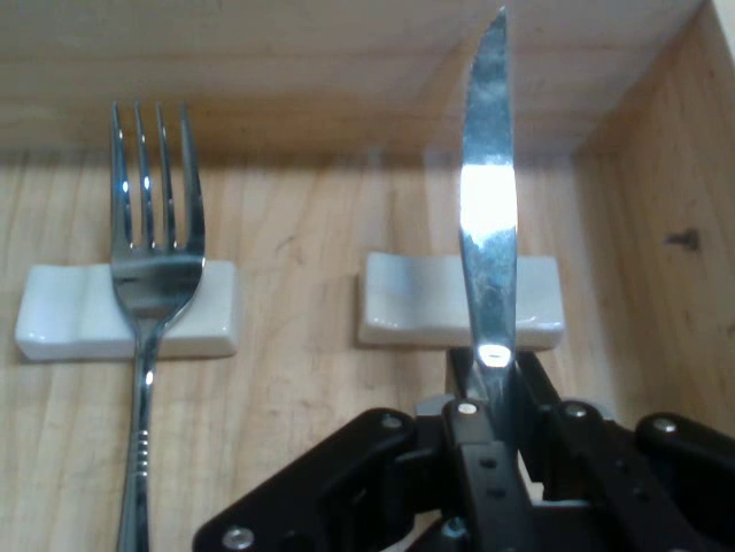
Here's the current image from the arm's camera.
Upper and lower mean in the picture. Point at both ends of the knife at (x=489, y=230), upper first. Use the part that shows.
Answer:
(x=486, y=10) and (x=494, y=441)
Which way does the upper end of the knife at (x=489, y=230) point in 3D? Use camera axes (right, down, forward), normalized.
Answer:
(0.04, -0.95, 0.31)
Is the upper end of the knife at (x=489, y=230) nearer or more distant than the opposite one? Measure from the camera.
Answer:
More distant
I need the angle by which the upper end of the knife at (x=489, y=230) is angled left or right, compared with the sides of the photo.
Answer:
Left by 1°
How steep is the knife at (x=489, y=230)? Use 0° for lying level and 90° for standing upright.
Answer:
10°
